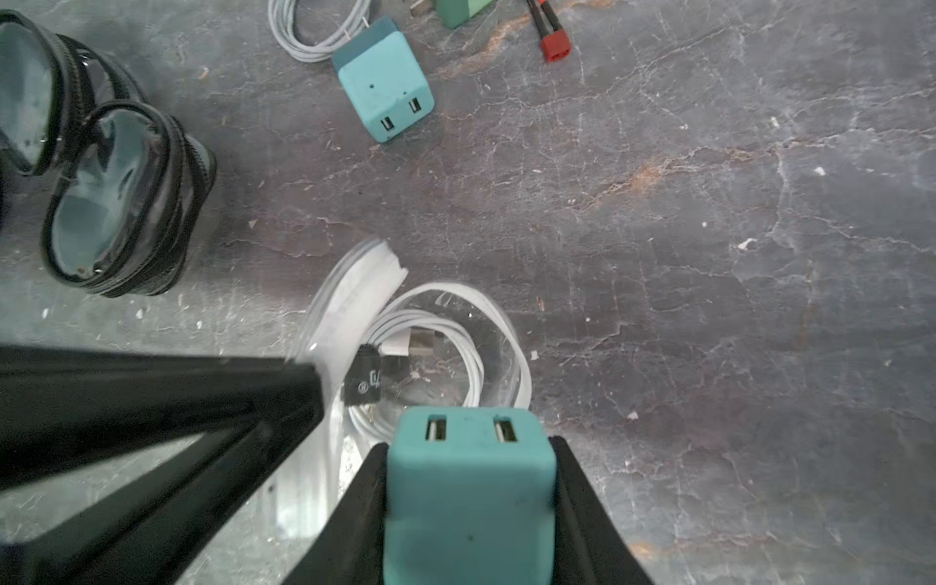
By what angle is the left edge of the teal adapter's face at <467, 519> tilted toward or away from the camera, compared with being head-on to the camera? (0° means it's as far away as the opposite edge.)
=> toward by 4 degrees
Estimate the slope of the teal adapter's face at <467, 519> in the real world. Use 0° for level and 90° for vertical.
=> 14 degrees
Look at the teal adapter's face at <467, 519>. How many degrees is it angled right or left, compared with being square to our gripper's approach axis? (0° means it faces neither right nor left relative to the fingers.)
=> right by 2 degrees
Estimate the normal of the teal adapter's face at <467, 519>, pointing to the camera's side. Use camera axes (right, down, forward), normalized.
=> (0.05, 0.04, -1.00)
